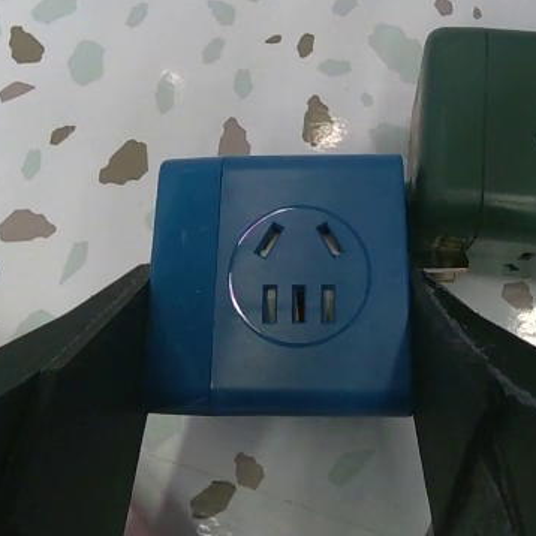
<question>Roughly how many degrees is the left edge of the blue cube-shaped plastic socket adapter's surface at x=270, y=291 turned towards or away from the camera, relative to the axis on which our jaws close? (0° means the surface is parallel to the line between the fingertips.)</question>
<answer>3° away.</answer>
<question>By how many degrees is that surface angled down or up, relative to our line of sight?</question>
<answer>9° up.</answer>
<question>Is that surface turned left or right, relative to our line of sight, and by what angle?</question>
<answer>6° left.</answer>
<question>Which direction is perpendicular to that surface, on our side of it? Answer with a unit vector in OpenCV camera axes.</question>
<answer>x=-0.11, y=-0.20, z=-0.97</answer>
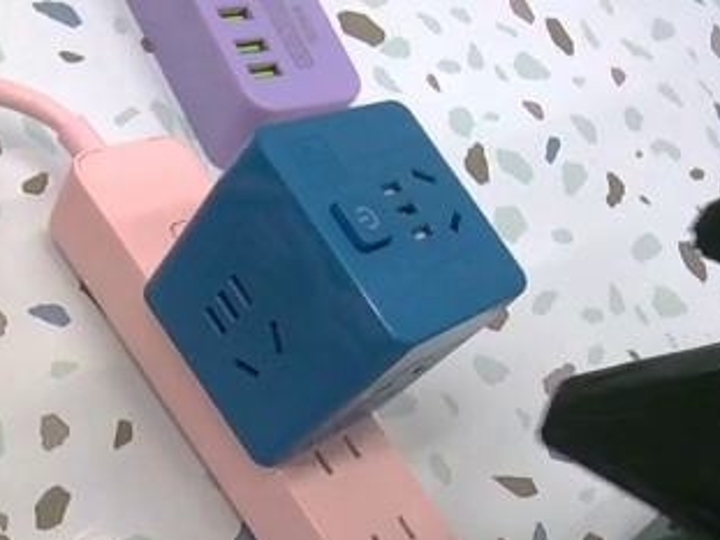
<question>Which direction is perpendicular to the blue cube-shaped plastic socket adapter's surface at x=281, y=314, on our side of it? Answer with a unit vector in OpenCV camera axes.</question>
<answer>x=-0.53, y=0.24, z=-0.81</answer>
